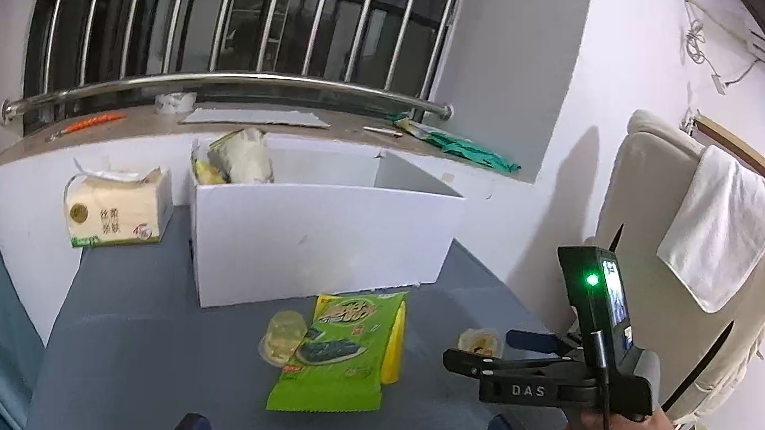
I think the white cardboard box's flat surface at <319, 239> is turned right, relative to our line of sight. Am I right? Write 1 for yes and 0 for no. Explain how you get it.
Normal (right, down, forward): (0.47, 0.45, -0.76)
Result: 1
